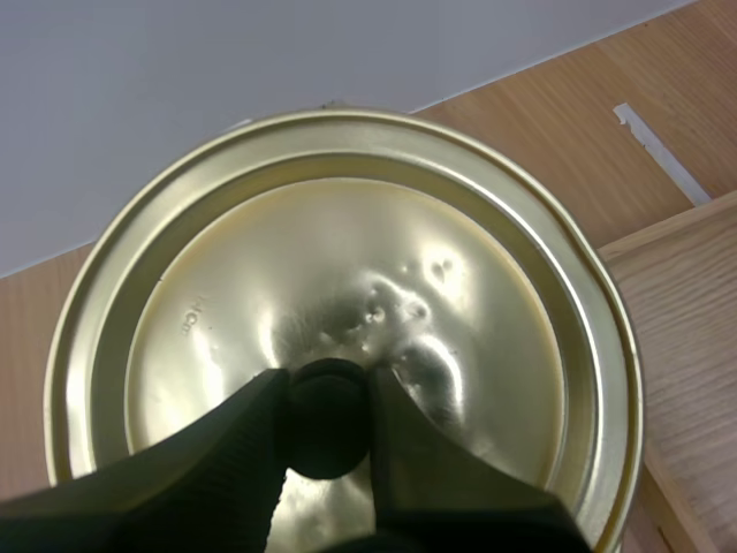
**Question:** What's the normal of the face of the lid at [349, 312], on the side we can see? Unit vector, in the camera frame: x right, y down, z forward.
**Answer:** [-0.06, -0.05, -1.00]

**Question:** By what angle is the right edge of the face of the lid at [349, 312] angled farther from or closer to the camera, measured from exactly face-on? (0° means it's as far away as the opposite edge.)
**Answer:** 6° closer

